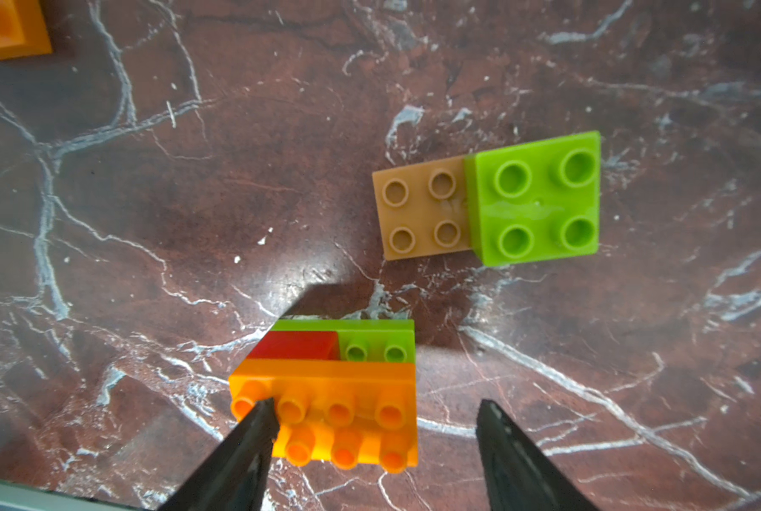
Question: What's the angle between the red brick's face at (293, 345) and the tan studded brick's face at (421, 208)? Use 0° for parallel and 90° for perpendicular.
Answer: 89 degrees

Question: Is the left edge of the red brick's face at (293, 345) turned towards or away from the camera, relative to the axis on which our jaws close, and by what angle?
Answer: 4 degrees away

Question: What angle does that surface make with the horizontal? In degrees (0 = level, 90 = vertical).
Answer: 89 degrees

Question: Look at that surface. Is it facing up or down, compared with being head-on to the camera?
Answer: Up

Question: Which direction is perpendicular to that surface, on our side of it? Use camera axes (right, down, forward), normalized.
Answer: x=-0.05, y=-0.97, z=-0.25

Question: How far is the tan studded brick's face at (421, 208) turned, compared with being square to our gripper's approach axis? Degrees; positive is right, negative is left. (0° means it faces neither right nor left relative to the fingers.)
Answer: -8

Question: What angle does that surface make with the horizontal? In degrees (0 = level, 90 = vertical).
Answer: 2 degrees

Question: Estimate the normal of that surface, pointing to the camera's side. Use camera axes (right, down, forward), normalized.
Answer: x=-0.12, y=0.25, z=-0.96

